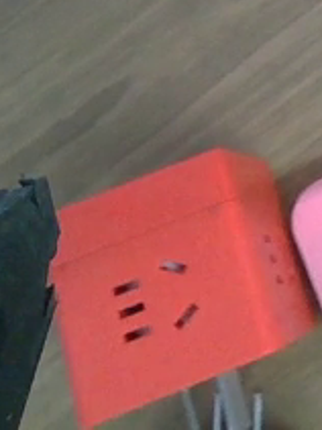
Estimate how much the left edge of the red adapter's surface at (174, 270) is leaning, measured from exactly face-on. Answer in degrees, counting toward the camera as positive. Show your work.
Normal (right, down, forward): x=-0.37, y=-0.02, z=-0.93
Result: -21

